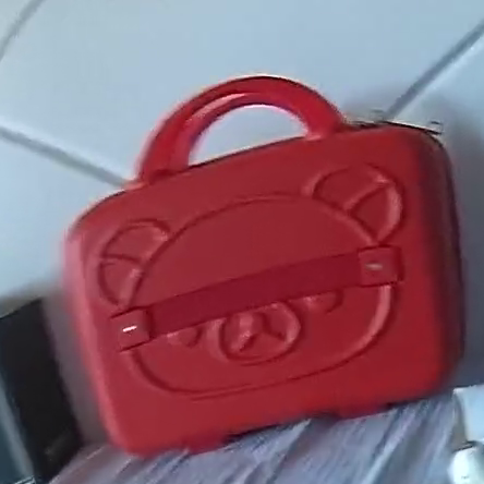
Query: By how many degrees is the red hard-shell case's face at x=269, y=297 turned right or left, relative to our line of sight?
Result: 10° left
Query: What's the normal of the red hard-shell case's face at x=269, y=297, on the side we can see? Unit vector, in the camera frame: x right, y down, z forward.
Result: x=-0.21, y=0.06, z=-0.98
